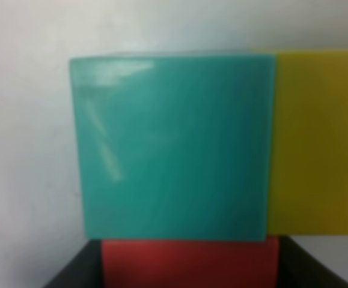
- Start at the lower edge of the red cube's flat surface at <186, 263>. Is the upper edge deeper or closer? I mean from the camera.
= closer
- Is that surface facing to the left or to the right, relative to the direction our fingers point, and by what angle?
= 3° to the left
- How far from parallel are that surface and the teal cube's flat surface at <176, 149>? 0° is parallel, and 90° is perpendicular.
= 4°
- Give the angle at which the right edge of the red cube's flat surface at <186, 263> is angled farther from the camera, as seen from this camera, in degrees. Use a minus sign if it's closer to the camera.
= -1
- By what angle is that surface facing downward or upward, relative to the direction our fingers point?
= 9° upward
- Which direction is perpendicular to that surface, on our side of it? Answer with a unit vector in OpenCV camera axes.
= (-0.04, 0.22, -0.97)
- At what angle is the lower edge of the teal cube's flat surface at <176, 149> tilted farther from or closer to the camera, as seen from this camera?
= 17° farther from the camera
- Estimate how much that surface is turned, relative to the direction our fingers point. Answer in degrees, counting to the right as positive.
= -2
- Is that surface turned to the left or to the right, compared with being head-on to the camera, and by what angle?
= 1° to the left
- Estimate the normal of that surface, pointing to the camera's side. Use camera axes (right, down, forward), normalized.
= (-0.02, 0.28, -0.96)
